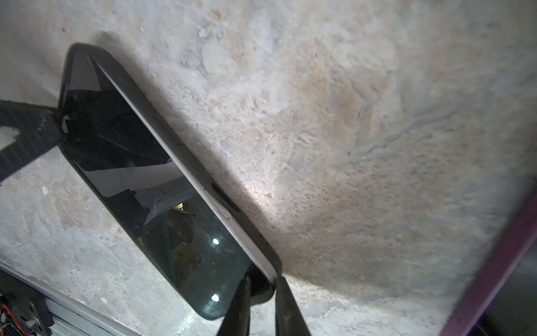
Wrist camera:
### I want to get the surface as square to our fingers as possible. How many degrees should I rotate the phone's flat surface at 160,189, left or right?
Turn it right by 20 deg

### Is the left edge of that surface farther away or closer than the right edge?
Farther away

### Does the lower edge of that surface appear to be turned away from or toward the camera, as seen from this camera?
Away from the camera

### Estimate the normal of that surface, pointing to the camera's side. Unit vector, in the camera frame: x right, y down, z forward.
(-0.28, 0.28, -0.92)

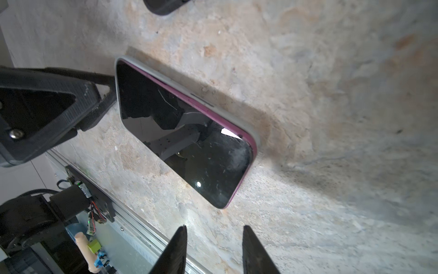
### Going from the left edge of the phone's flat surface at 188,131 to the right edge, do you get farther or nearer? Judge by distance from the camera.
Nearer

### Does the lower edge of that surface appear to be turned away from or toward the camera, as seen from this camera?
Away from the camera

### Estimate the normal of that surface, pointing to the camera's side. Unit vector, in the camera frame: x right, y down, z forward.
(-0.49, 0.35, -0.80)

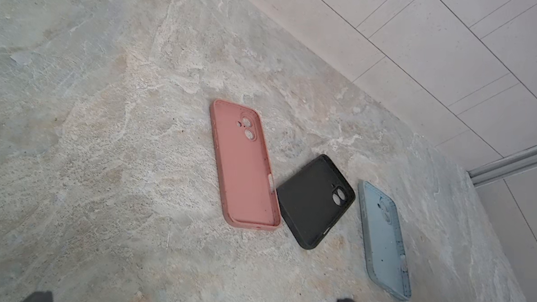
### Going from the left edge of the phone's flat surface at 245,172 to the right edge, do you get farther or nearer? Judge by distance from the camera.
Farther

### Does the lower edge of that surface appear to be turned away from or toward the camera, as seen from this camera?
Toward the camera

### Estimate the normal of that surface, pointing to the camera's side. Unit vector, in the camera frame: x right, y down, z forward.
(0.66, -0.45, -0.60)

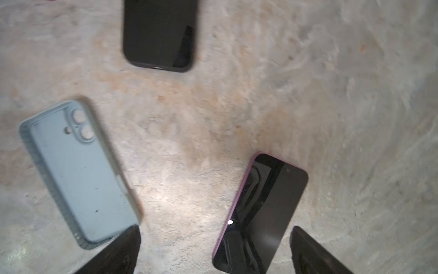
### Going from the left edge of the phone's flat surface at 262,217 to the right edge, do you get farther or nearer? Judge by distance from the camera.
Farther

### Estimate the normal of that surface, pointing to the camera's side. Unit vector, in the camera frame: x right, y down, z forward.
(0.08, 0.06, -1.00)

